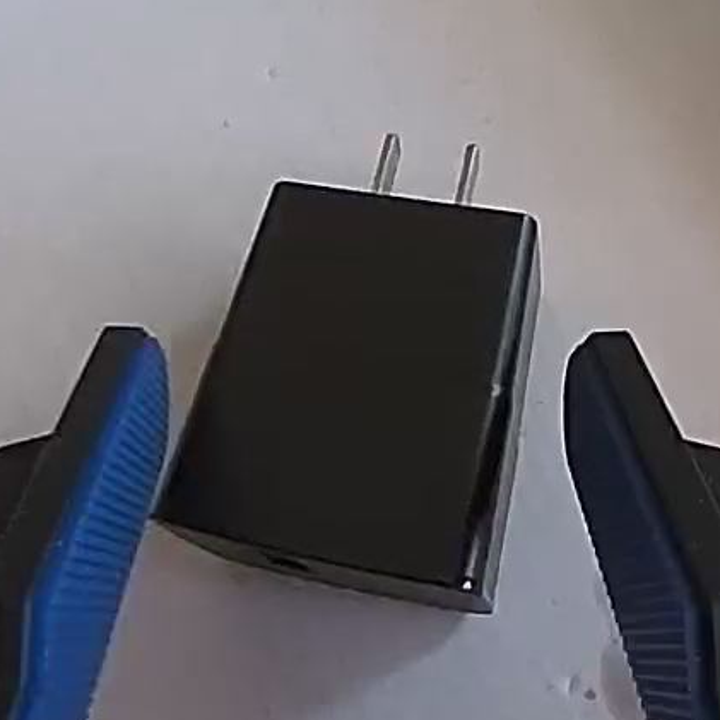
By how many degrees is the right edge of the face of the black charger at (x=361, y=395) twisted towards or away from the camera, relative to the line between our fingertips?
towards the camera by 10 degrees
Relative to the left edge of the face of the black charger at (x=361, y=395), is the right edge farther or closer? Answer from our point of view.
closer
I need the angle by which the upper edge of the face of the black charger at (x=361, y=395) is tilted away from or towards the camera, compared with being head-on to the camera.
away from the camera by 19 degrees
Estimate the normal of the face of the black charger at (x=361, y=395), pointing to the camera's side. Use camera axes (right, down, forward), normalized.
[-0.17, -0.35, -0.92]
